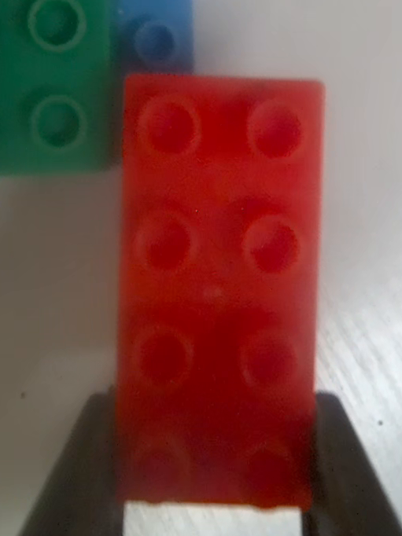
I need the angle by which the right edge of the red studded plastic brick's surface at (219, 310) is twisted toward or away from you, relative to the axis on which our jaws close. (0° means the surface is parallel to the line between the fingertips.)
2° away
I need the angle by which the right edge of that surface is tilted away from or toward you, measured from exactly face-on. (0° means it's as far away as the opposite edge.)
3° away
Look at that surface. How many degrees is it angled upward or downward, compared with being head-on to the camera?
15° down
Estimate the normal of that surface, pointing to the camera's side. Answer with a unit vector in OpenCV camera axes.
(0.02, 0.19, -0.98)
